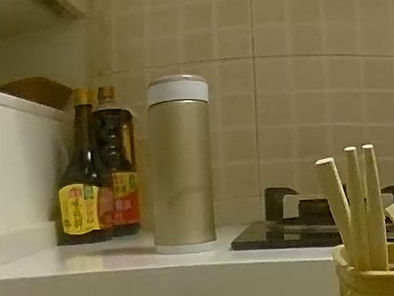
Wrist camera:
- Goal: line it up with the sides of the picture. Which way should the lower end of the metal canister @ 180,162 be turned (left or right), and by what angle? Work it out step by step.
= Ends: lower 182,250; upper 180,74
Result: turn it 1° left
